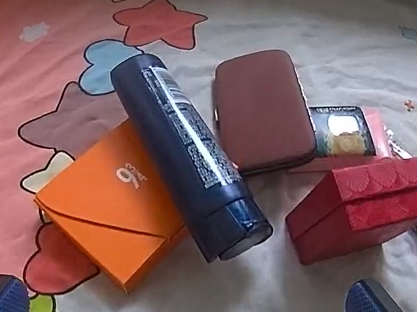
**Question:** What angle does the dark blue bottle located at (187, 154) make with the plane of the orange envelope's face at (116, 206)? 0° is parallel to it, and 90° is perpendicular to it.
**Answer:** 1°.

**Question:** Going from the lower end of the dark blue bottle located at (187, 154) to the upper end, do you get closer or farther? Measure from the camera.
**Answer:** Farther.

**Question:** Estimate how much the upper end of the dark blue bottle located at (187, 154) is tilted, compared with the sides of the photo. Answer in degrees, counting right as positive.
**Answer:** -29

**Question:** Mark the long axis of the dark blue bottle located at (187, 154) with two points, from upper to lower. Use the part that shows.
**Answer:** (133, 56) and (241, 253)

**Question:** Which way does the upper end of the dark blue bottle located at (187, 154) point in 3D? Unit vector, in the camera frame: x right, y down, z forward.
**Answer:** [-0.45, -0.79, 0.43]

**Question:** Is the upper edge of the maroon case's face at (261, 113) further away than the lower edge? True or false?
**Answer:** True.

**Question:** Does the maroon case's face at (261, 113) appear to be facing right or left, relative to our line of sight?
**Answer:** Left.

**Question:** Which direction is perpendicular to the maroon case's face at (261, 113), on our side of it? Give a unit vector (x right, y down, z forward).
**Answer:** [-0.27, -0.55, -0.79]

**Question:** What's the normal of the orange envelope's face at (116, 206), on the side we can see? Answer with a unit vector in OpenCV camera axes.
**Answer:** [0.12, -0.54, -0.83]

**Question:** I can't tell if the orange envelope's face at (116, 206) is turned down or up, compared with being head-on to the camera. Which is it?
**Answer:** Up.

